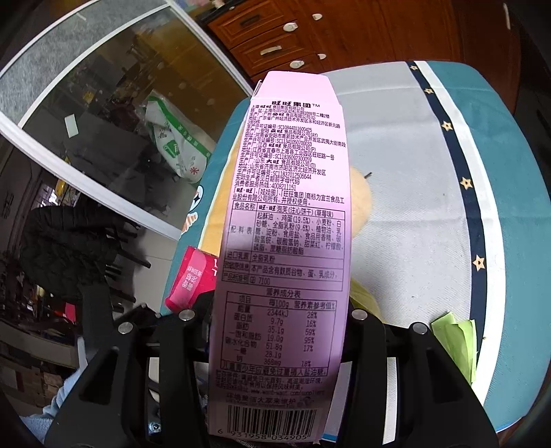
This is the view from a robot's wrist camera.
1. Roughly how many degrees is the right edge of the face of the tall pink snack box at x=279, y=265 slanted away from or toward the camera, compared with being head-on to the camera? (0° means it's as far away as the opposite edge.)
1 degree away
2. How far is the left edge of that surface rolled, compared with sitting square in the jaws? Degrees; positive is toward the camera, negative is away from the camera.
-1
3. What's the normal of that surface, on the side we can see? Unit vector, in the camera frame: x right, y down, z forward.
x=0.00, y=-0.26, z=-0.96
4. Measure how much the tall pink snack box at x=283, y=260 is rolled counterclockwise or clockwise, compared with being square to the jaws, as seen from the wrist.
6 degrees clockwise
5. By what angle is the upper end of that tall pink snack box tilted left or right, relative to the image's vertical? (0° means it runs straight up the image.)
5 degrees right
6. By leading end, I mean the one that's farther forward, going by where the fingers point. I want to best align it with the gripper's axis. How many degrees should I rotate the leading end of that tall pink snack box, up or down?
turn it 59 degrees down
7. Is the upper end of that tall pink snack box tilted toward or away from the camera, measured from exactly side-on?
away
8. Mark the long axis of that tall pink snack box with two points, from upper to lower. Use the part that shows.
x=295, y=72 and x=263, y=443
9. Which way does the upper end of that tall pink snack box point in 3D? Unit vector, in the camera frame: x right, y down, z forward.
x=0.09, y=-0.96, z=0.26
